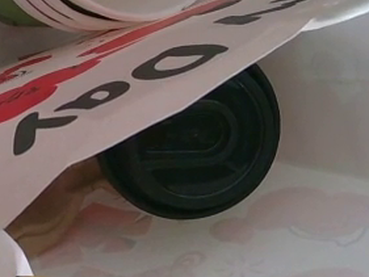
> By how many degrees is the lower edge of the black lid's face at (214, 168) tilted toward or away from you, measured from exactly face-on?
toward by 6°
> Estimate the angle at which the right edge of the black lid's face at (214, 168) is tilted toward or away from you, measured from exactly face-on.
away by 20°
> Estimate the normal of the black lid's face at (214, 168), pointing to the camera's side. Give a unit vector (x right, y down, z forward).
x=0.29, y=-0.16, z=-0.95
